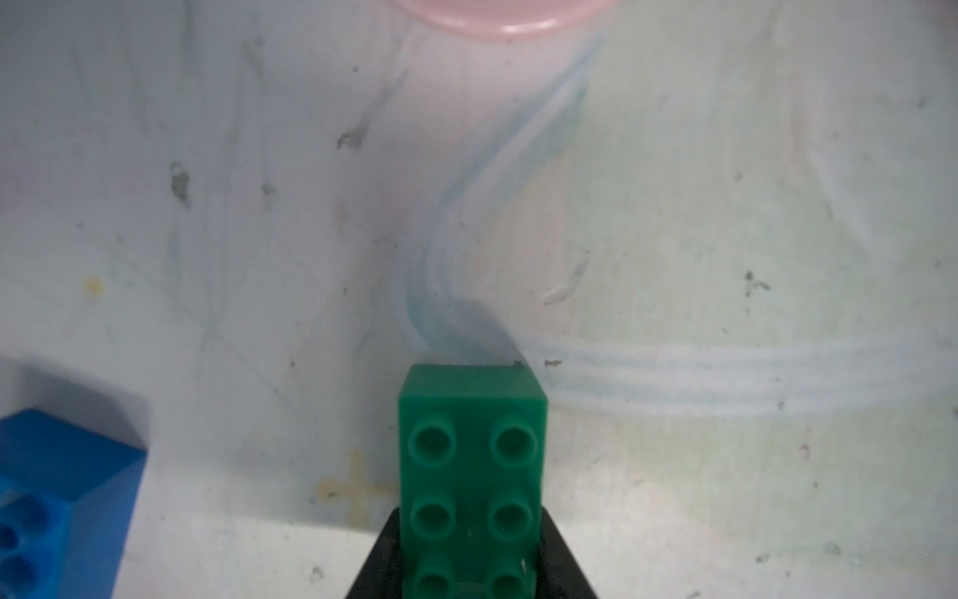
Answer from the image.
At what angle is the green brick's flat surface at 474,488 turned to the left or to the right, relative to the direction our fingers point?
0 degrees

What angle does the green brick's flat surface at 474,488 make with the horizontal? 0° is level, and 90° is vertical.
5 degrees

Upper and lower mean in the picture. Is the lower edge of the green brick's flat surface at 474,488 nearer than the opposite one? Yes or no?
no

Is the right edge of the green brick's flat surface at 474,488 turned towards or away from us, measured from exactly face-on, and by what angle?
1 degree away from us

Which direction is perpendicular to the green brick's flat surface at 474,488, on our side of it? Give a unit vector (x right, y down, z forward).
(0.04, 0.07, -1.00)

